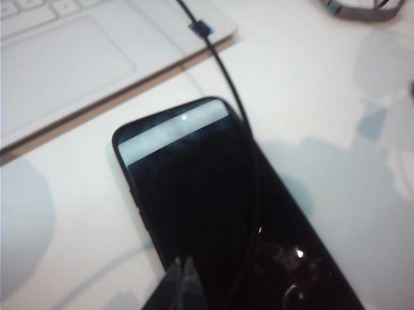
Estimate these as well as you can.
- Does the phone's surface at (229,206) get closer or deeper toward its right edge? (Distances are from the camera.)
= Deeper
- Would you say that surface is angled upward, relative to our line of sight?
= Yes
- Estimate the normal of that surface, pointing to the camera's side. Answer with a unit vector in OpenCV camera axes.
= x=0.10, y=-0.46, z=-0.88
